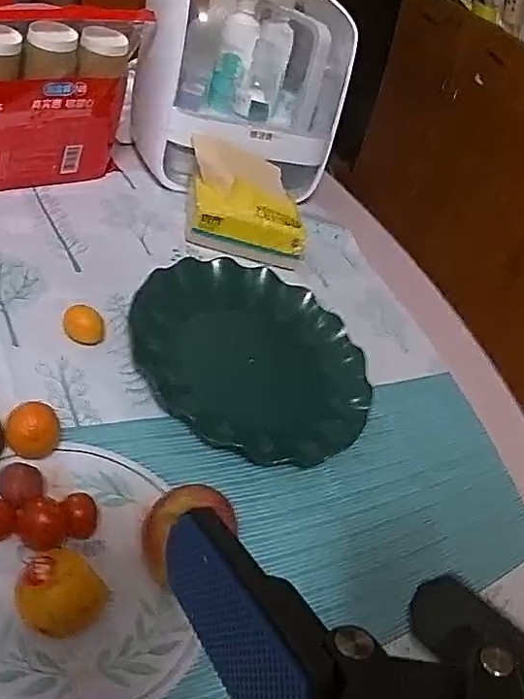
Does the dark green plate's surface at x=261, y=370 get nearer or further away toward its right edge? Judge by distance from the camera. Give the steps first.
Normal (right, down, forward): (0.37, -0.69, -0.62)
Result: further away
